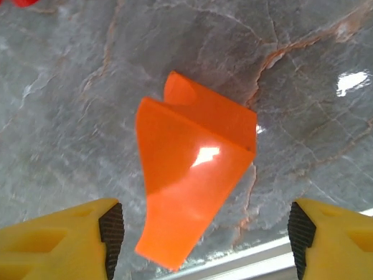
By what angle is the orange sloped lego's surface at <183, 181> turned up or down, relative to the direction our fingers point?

3° up

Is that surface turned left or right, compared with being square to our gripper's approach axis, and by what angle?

11° left

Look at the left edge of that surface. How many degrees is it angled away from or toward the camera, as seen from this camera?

18° away from the camera

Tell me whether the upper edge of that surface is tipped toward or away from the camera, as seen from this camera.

Toward the camera

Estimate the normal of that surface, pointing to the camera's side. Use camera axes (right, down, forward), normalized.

(-0.24, 0.49, -0.84)

